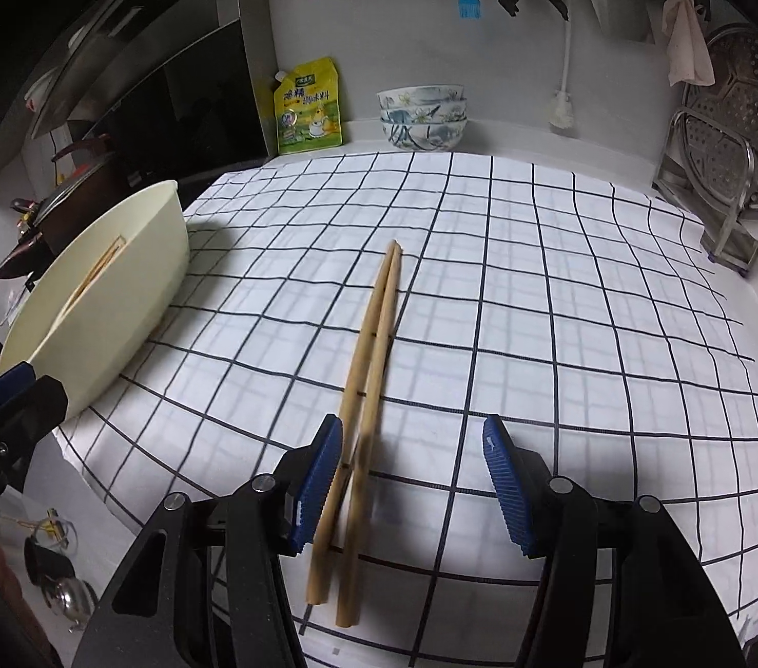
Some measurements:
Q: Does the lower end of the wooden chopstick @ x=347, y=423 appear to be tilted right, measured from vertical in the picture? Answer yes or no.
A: no
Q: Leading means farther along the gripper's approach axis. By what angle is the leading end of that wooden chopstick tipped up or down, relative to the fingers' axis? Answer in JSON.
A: {"direction": "up", "degrees": 39}
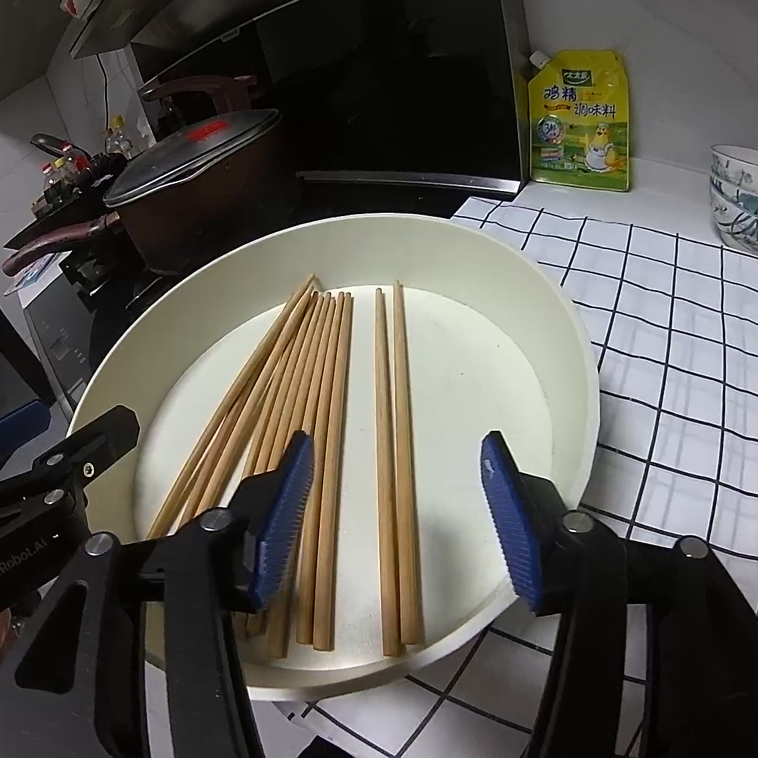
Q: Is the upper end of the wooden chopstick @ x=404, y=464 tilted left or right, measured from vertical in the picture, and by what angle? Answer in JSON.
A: {"direction": "left", "degrees": 2}
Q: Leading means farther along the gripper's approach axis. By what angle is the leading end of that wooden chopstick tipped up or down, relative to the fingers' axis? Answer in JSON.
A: {"direction": "up", "degrees": 31}
